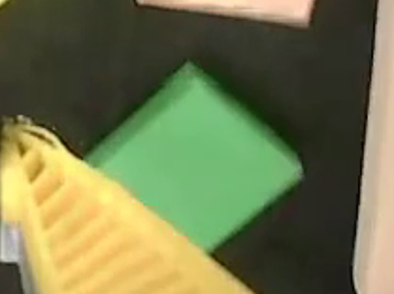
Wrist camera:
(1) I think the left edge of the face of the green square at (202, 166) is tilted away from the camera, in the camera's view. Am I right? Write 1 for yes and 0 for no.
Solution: 0
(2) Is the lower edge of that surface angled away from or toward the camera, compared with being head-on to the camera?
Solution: Away from the camera
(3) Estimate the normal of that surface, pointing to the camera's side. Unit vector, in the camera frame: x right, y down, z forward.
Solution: x=0.18, y=0.61, z=-0.77
